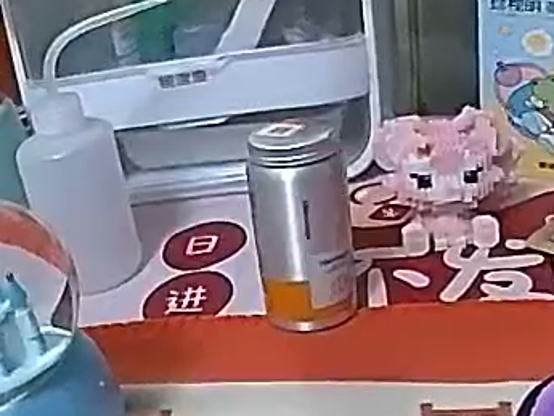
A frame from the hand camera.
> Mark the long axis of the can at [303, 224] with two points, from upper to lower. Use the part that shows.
[290, 118] and [317, 329]
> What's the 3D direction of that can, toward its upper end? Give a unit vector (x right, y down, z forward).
(-0.14, -0.93, -0.34)
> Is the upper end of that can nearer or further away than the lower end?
Nearer.
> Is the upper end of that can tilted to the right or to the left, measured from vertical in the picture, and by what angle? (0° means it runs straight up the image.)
7° left.
